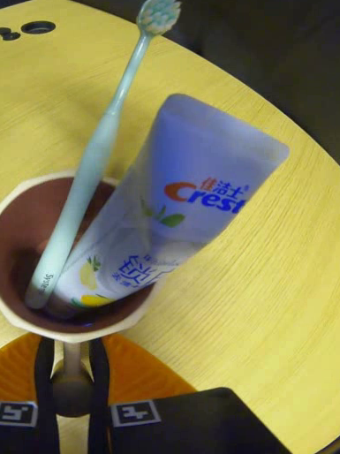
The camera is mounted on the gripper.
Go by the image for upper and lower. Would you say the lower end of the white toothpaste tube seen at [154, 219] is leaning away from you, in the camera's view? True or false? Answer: True
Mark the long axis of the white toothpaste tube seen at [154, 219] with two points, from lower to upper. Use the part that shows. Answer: [55, 316] and [241, 114]
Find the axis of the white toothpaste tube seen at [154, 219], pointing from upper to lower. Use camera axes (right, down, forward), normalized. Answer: x=-0.54, y=0.60, z=0.59
